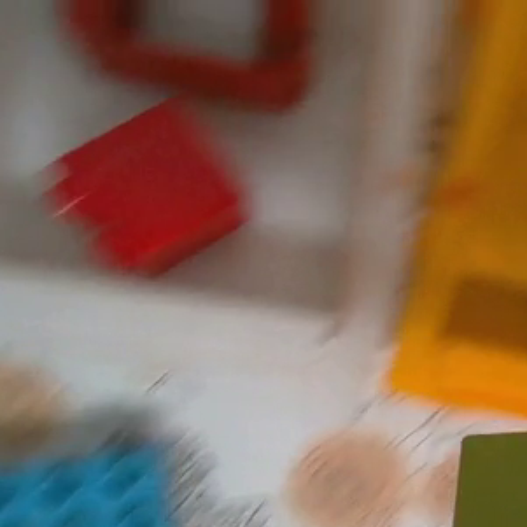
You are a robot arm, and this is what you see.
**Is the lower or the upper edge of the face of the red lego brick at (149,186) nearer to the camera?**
Lower.

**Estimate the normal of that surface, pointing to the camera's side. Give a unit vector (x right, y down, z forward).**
(-0.07, -0.12, -0.99)

